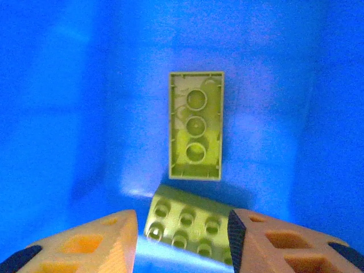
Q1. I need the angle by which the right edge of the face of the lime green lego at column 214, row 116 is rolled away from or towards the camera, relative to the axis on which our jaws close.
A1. 6° towards.

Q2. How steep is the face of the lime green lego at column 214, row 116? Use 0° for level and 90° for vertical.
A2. 2°.

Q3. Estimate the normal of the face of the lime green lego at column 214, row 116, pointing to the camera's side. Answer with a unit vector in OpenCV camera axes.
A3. x=-0.10, y=0.14, z=-0.98

